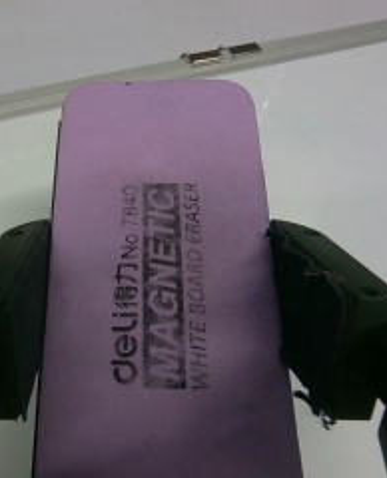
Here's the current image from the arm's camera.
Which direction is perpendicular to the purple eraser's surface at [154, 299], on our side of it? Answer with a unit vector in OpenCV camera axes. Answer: (0.13, -0.37, -0.92)
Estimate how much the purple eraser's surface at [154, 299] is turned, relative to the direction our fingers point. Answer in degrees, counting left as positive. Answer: 2
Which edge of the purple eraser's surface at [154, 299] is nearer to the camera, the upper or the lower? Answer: Lower.
